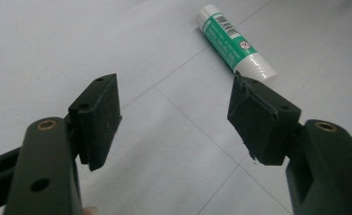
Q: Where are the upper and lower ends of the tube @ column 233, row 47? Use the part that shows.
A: column 199, row 11 and column 268, row 84
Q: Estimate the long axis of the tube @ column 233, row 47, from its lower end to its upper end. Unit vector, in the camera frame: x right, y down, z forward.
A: x=-0.49, y=-0.78, z=0.38
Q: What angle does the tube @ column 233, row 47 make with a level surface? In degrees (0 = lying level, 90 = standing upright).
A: 1 deg
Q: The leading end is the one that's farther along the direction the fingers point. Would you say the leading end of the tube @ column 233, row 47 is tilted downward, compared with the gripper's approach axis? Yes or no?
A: no
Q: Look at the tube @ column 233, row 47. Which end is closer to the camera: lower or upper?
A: lower
